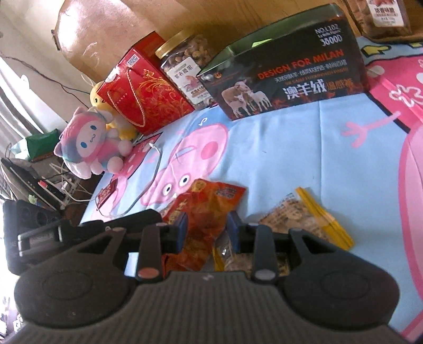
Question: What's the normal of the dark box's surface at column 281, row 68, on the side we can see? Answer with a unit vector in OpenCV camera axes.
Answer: x=-0.42, y=0.78, z=-0.46

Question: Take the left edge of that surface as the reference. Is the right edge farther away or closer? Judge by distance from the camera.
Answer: closer

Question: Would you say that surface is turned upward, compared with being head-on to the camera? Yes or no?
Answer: no

